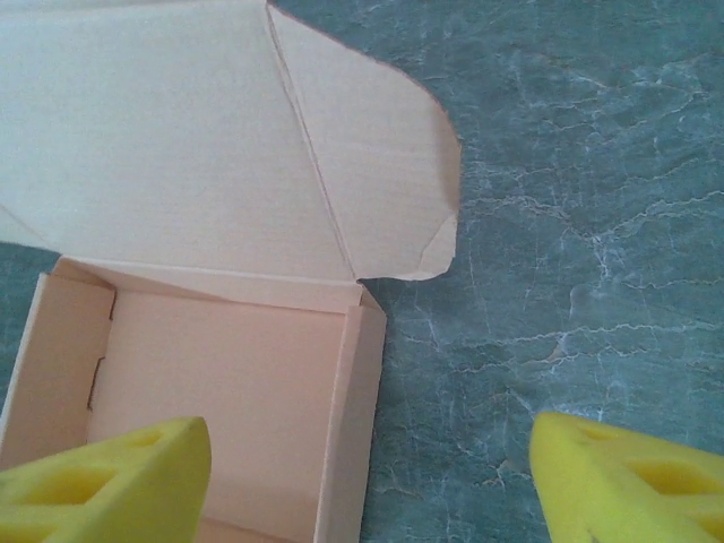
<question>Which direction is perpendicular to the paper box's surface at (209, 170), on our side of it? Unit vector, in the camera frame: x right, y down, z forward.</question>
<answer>x=-0.22, y=0.82, z=-0.52</answer>
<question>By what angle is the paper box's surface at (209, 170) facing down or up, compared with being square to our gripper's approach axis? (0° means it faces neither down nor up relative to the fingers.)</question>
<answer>down by 31 degrees</answer>
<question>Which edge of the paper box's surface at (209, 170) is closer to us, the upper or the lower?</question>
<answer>the upper edge</answer>
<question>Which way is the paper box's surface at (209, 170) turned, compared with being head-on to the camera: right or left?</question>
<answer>left</answer>
